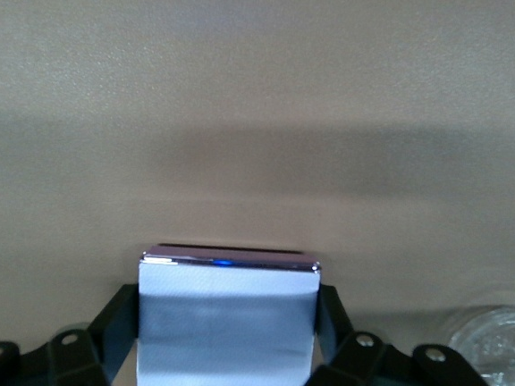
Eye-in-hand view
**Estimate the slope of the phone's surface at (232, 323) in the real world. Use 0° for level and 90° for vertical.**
3°.

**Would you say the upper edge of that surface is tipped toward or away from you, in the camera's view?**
Toward.

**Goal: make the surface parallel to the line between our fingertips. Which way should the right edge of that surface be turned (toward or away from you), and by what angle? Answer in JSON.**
{"turn": "toward", "degrees": 1}

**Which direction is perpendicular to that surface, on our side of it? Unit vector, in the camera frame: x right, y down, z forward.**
(0.04, 0.17, -0.98)

